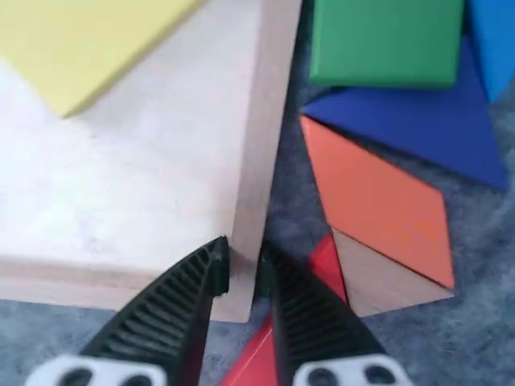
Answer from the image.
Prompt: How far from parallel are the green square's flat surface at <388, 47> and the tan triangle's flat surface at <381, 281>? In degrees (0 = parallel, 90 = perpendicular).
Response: 3 deg

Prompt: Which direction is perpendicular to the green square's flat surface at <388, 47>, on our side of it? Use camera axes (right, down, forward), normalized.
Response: (-0.06, 0.29, -0.96)

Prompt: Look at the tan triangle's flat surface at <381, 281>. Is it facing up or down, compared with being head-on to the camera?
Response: down

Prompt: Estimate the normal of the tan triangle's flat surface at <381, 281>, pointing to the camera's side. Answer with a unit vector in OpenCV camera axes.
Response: (-0.07, 0.33, -0.94)

